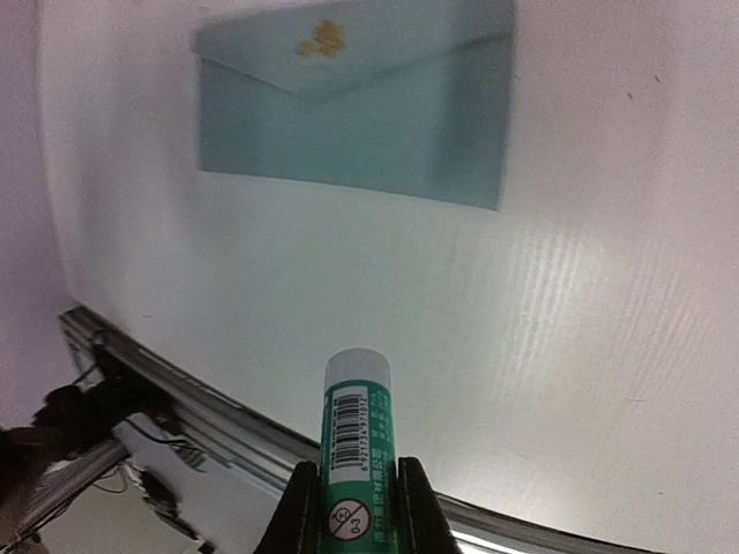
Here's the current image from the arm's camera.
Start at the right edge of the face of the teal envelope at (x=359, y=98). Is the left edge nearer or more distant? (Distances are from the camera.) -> more distant
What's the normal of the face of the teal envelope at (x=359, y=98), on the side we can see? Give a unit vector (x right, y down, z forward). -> (-0.40, 0.39, -0.83)
